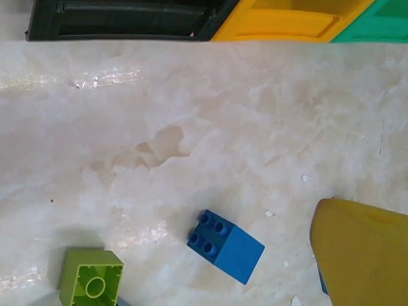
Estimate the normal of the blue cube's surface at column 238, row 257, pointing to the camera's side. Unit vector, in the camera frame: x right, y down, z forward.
x=0.61, y=0.20, z=-0.77

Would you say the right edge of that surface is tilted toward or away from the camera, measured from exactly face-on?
Away from the camera

